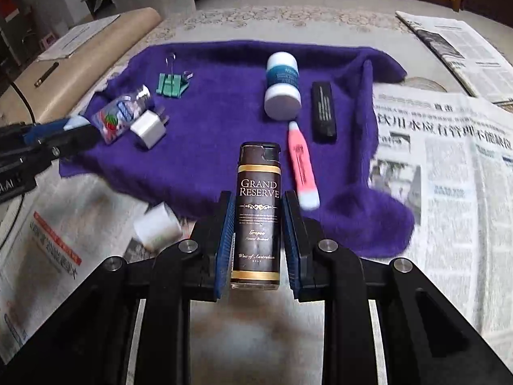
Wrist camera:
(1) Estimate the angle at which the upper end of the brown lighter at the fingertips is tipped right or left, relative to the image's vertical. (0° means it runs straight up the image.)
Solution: 1 deg right
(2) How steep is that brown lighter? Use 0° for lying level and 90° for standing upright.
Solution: 7 deg
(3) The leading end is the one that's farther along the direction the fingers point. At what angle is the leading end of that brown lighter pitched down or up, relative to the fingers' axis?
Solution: 42 deg up
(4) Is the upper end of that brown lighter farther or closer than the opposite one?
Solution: Farther
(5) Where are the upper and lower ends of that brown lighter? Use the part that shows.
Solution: (259, 142) and (257, 289)
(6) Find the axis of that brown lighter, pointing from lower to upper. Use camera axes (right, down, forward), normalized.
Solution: x=0.02, y=-0.94, z=0.34
